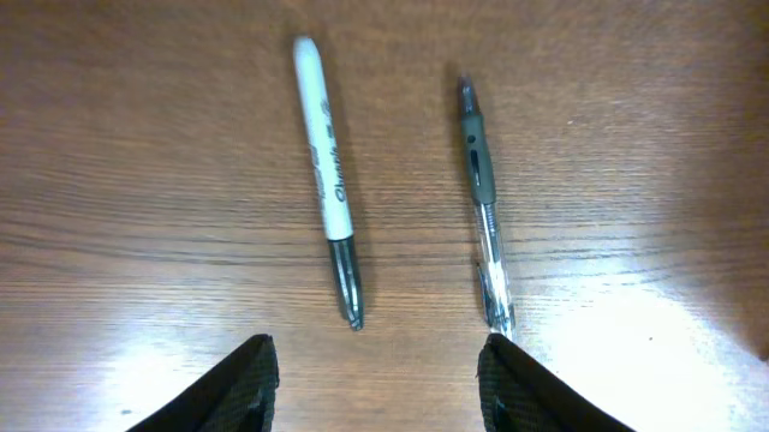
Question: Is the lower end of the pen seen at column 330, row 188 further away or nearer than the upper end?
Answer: Further away

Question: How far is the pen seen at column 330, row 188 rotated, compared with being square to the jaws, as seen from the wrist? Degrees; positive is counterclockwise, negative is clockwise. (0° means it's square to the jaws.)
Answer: 9

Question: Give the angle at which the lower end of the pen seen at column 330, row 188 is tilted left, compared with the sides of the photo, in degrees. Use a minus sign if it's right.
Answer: -11

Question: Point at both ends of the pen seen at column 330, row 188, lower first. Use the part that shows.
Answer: column 358, row 329 and column 301, row 37

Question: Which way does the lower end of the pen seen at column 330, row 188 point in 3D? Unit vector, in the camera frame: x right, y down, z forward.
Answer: (0.15, 0.95, 0.28)

